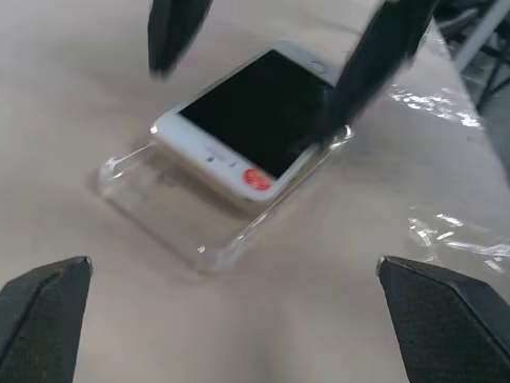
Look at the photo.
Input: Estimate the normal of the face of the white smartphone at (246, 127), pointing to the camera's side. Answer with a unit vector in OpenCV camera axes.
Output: [0.29, -0.67, -0.69]
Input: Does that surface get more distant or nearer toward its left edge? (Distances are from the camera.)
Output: Nearer.
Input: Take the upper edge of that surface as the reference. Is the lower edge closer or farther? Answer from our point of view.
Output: Closer.
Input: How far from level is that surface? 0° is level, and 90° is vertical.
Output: 6 deg.
